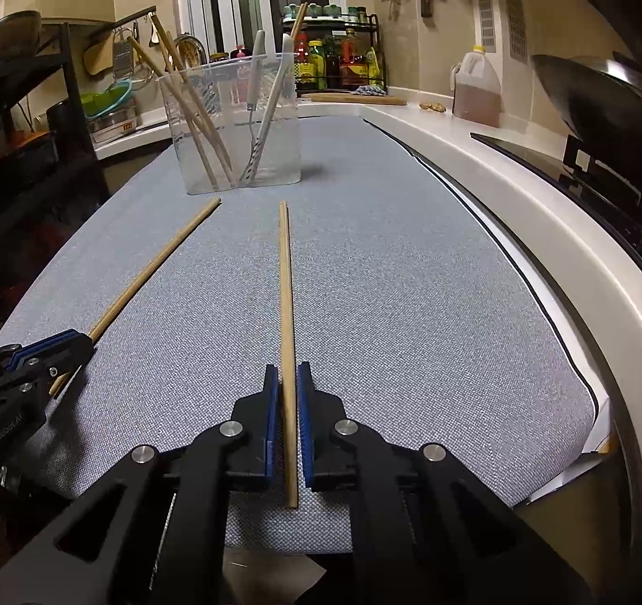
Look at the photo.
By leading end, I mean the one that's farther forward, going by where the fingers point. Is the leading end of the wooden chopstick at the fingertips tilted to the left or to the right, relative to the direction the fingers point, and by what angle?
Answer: to the left by 1°
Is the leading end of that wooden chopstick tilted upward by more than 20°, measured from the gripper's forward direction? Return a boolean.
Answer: true
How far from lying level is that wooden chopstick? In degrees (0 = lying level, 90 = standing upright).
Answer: 1°
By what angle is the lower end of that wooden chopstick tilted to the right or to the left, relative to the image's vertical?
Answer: to the right by 2°
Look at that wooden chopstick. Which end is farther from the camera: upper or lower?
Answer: the upper end
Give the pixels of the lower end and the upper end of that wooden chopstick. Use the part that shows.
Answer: 292,508 and 283,201
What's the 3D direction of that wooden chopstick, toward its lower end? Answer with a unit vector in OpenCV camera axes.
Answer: (0.11, 0.68, -0.72)
